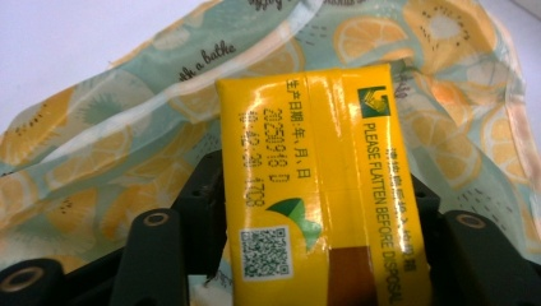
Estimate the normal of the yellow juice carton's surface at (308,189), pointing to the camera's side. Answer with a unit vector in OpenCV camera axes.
(0.02, -0.11, -0.99)
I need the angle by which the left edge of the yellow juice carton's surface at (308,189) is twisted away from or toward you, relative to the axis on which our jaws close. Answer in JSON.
{"direction": "toward", "degrees": 1}
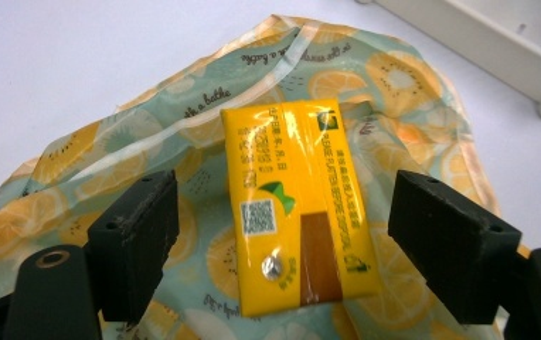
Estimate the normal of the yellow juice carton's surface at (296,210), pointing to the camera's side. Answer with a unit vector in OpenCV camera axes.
(0.06, -0.27, -0.96)
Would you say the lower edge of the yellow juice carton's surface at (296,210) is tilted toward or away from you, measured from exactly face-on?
toward
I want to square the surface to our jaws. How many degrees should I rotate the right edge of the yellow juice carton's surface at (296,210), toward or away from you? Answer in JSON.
{"turn": "toward", "degrees": 1}
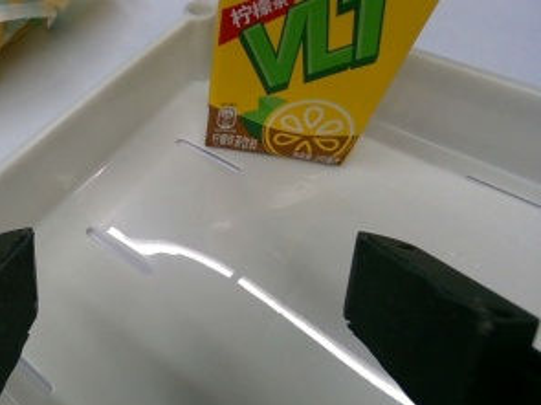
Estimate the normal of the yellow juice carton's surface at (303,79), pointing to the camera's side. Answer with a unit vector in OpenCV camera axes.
(-0.06, 0.77, -0.63)
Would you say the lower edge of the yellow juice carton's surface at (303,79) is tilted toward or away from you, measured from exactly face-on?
away
